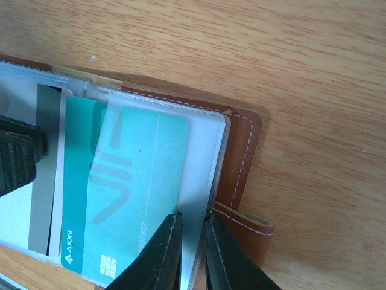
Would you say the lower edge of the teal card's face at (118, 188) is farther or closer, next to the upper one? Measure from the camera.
Farther
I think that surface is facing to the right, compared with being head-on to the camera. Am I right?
No
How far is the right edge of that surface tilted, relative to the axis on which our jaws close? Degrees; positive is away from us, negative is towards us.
-15
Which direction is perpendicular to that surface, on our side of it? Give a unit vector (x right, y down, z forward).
(-0.25, 0.19, -0.95)
